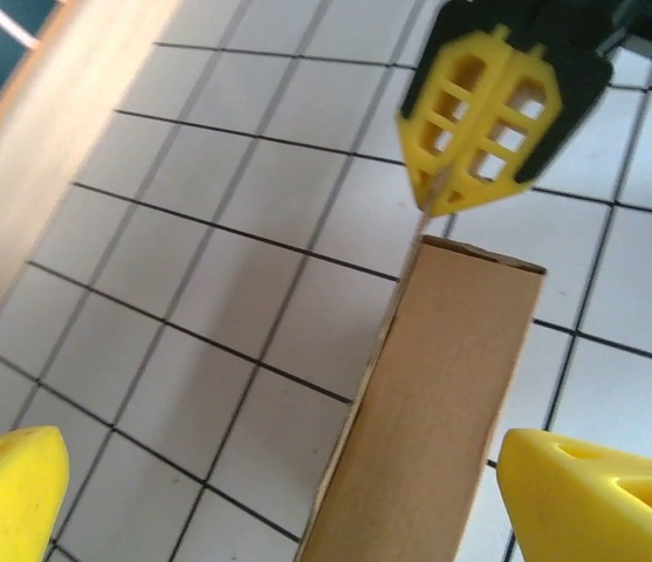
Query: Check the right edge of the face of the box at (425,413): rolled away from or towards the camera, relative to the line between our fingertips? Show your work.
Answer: Normal (right, down, forward): [-0.20, -0.33, -0.92]
Line between the fingertips: [0.99, 0.00, 0.10]
Result: Towards the camera
